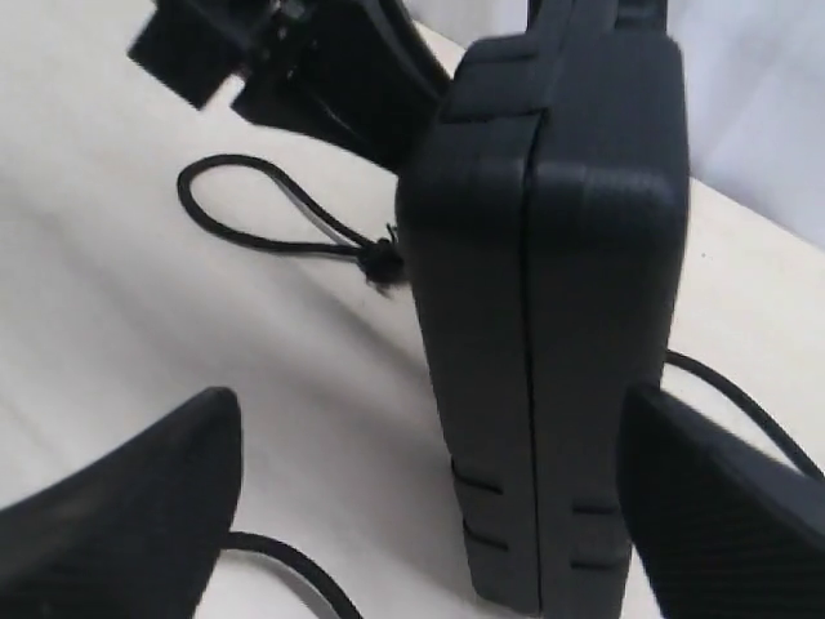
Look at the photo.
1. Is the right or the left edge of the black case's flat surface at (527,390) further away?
left
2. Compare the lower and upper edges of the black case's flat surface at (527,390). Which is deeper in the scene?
lower
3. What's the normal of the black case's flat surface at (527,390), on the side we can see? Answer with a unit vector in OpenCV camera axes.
[-0.28, 0.71, -0.65]
